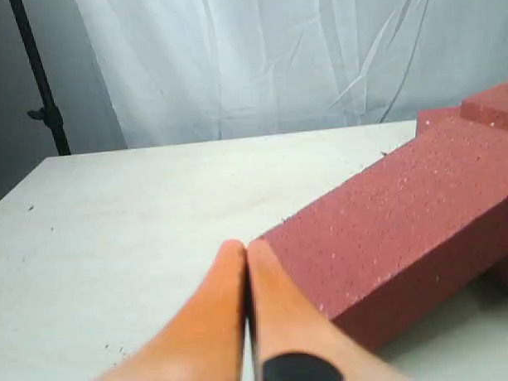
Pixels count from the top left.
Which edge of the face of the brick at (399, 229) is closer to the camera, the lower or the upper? the lower edge
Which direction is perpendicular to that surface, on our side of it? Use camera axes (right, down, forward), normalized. [-0.29, -0.75, -0.59]
